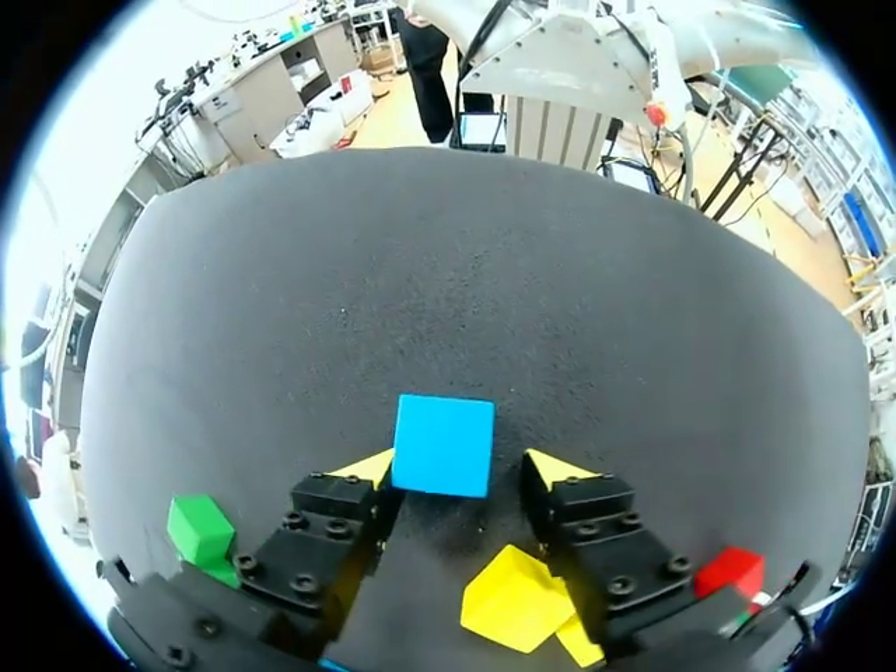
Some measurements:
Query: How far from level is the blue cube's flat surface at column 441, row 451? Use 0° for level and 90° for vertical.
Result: 1°
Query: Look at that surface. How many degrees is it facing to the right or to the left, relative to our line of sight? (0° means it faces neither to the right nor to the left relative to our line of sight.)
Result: 7° left
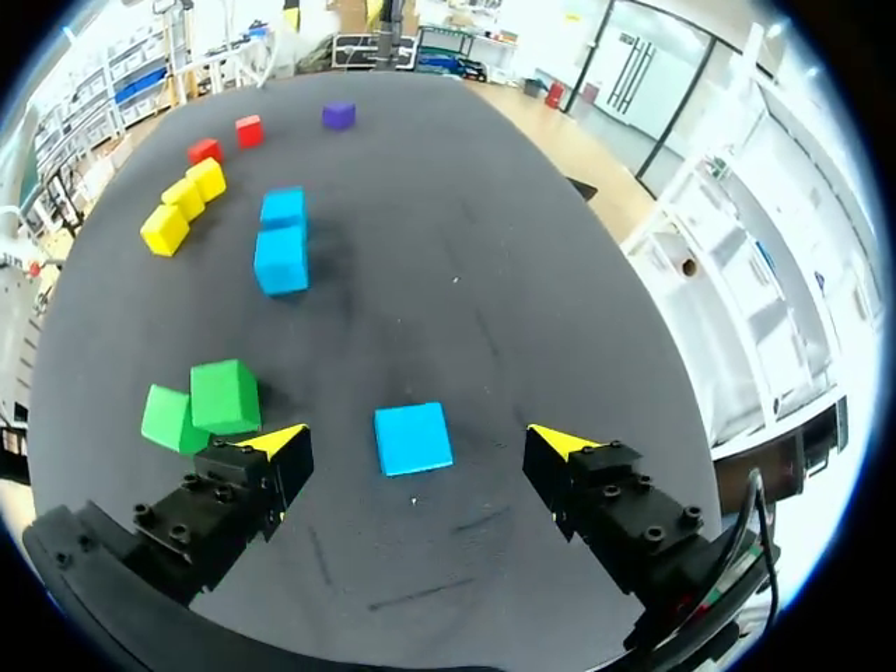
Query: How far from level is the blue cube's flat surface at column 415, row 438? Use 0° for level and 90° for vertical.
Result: 2°
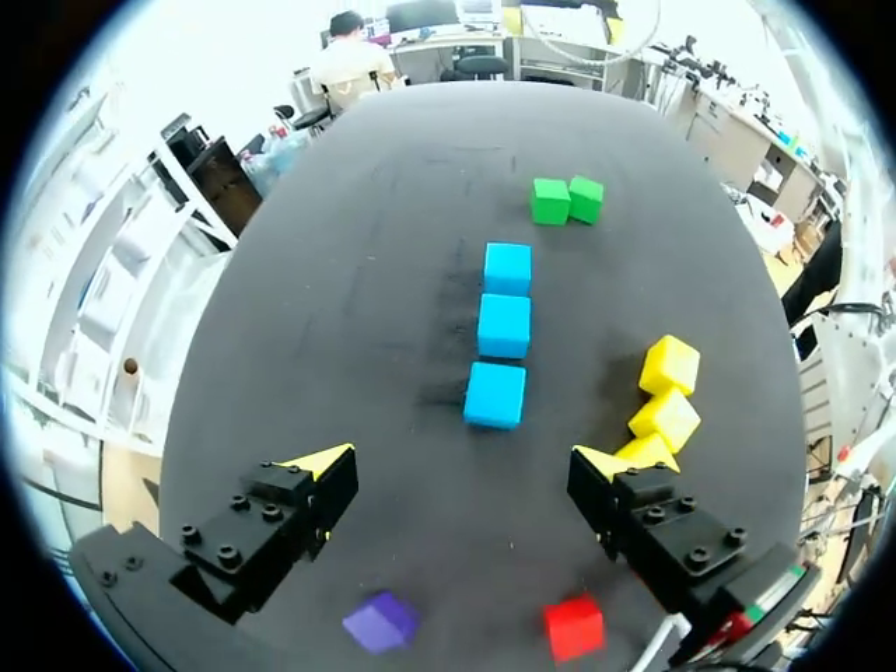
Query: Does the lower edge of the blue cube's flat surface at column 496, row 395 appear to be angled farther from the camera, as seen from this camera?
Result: no
